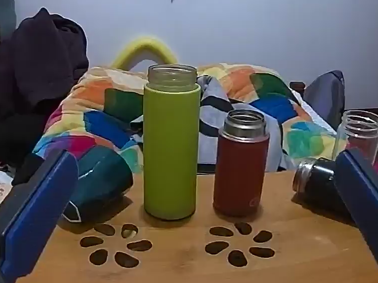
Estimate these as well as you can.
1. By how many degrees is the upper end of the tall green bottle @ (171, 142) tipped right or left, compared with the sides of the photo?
right by 1 degree
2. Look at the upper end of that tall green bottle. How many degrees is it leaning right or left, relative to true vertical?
0 degrees
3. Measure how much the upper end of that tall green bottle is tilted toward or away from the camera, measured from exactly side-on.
toward by 26 degrees
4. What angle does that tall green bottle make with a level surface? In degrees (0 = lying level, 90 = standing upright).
89 degrees
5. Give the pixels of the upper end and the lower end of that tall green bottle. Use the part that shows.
(174, 64) and (170, 220)
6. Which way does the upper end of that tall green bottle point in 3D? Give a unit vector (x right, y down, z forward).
[0.04, -0.91, -0.40]
